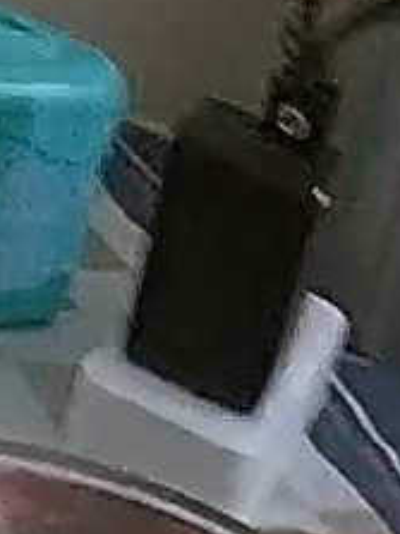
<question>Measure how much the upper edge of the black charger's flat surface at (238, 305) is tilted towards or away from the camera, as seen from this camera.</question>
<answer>22° towards</answer>
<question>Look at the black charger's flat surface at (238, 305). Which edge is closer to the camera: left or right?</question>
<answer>Right</answer>
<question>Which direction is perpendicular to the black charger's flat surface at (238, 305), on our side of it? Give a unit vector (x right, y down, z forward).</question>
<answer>(-0.25, 0.34, -0.90)</answer>
